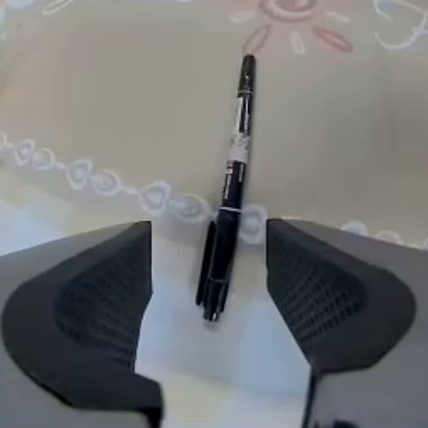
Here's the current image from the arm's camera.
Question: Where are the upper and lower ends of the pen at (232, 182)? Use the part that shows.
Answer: (252, 54) and (205, 320)

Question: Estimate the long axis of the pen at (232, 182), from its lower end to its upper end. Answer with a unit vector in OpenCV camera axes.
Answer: x=0.20, y=-0.98, z=0.04

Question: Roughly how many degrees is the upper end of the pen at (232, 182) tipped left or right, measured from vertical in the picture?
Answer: 10 degrees right

